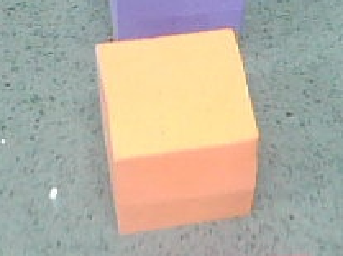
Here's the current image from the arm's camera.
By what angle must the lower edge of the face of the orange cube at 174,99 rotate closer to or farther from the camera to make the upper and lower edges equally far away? turn it farther from the camera by 37 degrees
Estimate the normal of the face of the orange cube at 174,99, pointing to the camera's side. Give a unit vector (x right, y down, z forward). x=0.01, y=-0.58, z=-0.82
